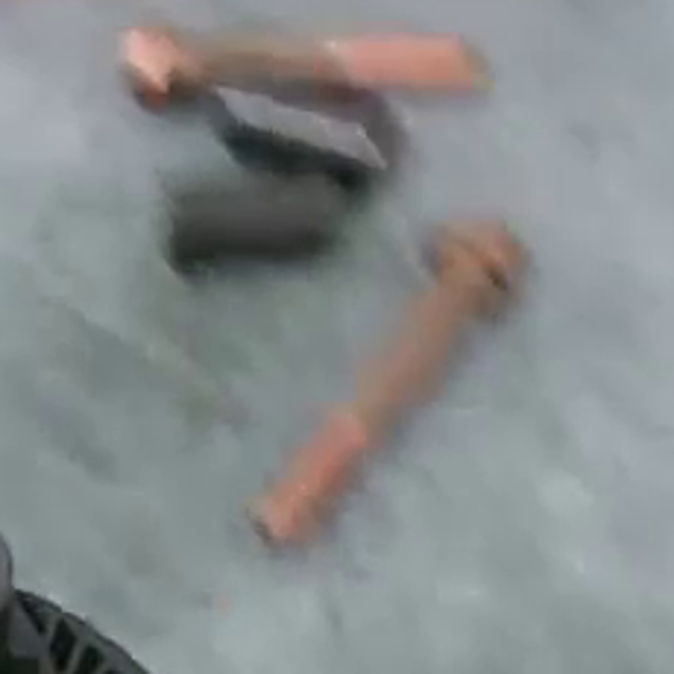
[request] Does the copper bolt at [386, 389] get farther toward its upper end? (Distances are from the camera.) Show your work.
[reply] Ends: upper [512, 229]; lower [268, 540]
Axis, lower to upper (right, down, forward): [0.56, -0.73, 0.38]
Result: yes
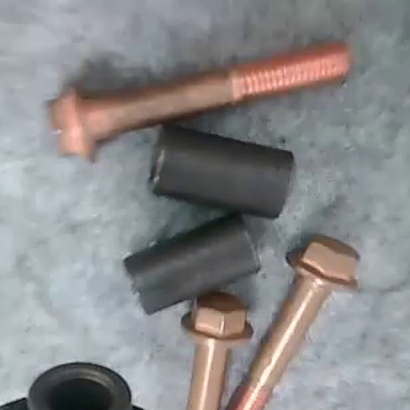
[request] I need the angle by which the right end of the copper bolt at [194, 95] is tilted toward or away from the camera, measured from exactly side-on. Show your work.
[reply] Ends: right [349, 58]; left [53, 130]
Axis, left to right (right, down, forward): [0.96, -0.21, 0.17]
Result: 11 degrees away
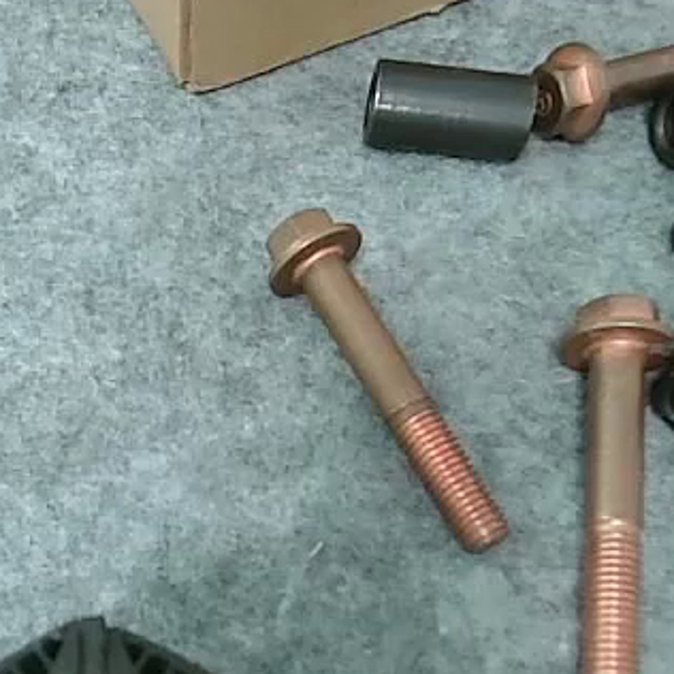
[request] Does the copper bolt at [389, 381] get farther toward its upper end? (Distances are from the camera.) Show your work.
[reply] Ends: upper [288, 218]; lower [492, 546]
Axis, lower to upper (right, down, forward): [-0.49, -0.80, 0.34]
Result: yes
